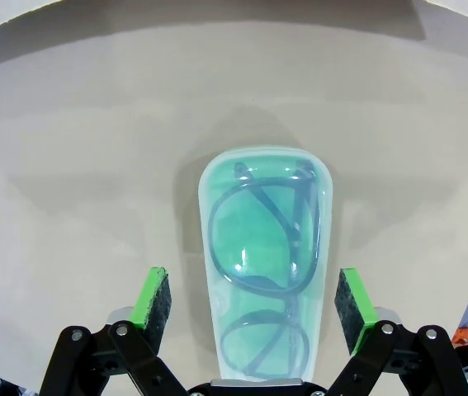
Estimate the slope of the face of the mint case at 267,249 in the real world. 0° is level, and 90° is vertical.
6°
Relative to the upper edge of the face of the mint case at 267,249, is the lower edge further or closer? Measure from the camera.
further
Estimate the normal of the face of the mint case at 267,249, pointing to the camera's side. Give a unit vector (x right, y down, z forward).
x=-0.11, y=0.22, z=-0.97
